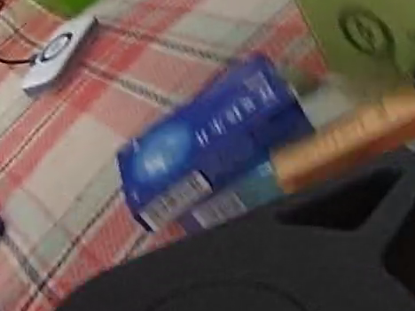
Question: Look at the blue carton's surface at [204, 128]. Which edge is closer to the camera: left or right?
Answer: right

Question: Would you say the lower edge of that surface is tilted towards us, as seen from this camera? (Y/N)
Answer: Y

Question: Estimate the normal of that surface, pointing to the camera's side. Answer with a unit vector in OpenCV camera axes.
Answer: (-0.54, -0.65, -0.54)

